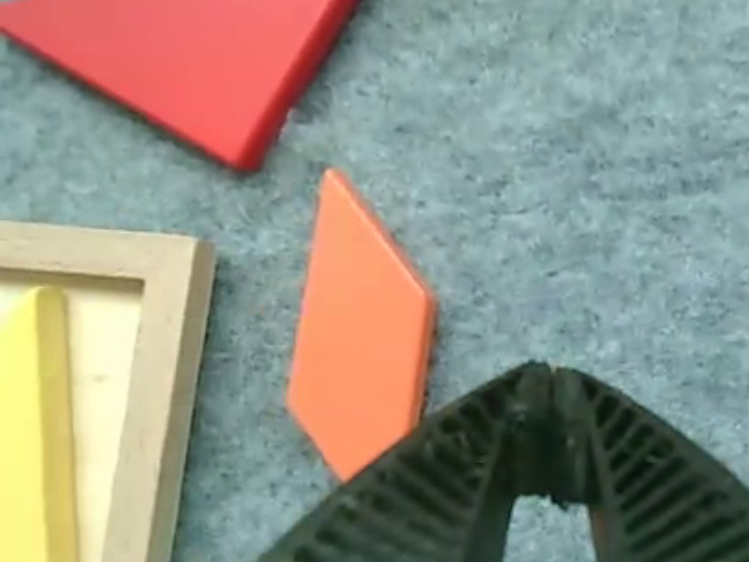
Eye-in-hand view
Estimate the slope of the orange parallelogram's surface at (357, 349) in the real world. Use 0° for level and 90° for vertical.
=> 4°
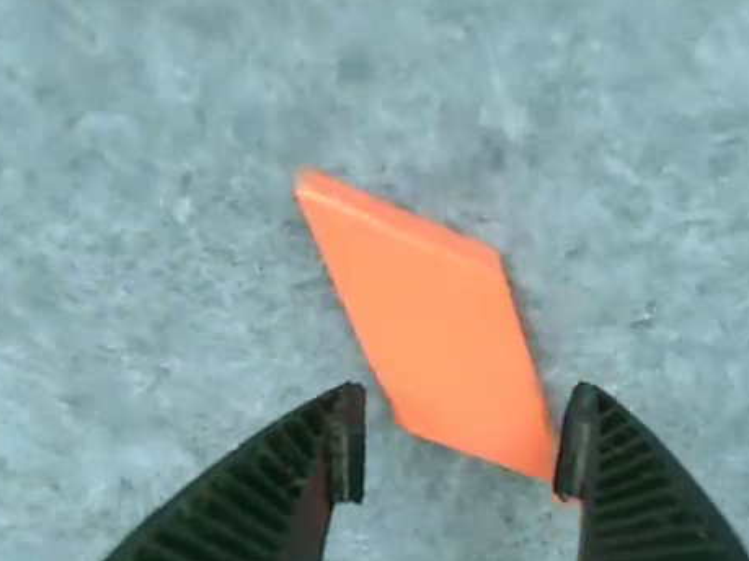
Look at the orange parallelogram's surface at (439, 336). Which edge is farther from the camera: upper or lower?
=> lower
